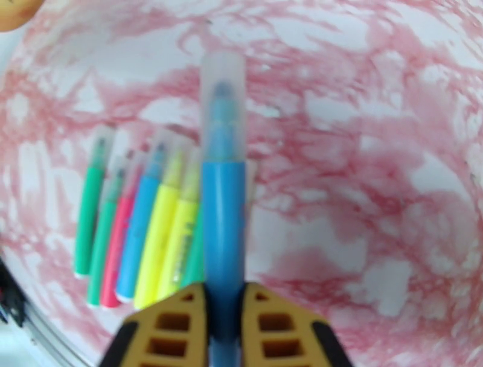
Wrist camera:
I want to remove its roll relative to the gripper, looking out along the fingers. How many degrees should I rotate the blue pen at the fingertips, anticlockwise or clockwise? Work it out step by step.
Ends: upper (223, 51); lower (225, 366)
Axis, lower to upper (right, down, forward): [0.00, -1.00, -0.06]
Fingers: [-0.05, -0.49, 0.87]
Result: 0 degrees
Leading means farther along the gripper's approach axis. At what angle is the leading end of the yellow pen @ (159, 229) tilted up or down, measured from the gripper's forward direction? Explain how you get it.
Ends: upper (181, 147); lower (142, 310)
Axis, lower to upper (right, down, forward): [0.24, -0.96, 0.10]
Fingers: [-0.05, -0.49, 0.87]
Result: up by 55 degrees
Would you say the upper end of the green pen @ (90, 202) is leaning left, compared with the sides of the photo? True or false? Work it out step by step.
Ends: upper (108, 126); lower (81, 278)
Result: false
